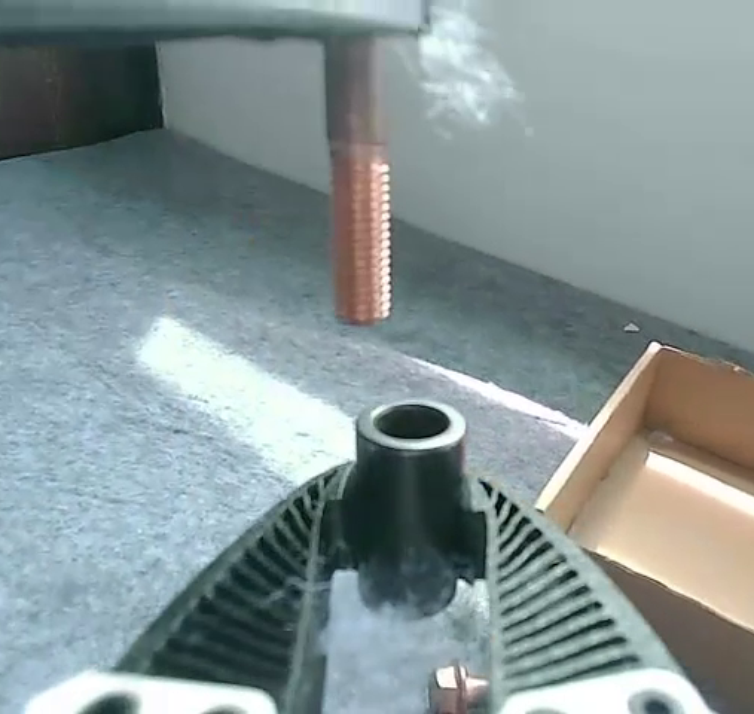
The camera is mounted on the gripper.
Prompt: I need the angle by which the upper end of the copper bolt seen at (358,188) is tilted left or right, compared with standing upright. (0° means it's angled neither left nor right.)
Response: Left by 5 degrees

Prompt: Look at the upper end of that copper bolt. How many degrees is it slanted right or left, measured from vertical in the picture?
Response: Left by 3 degrees

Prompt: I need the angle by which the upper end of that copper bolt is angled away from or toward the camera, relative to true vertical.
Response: Away from the camera by 18 degrees

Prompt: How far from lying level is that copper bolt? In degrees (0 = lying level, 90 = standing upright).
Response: 71 degrees

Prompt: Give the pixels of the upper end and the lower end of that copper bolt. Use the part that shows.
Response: (351,37) and (365,323)

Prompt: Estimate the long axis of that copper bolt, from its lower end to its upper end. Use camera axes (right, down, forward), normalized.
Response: [-0.04, -0.97, -0.25]

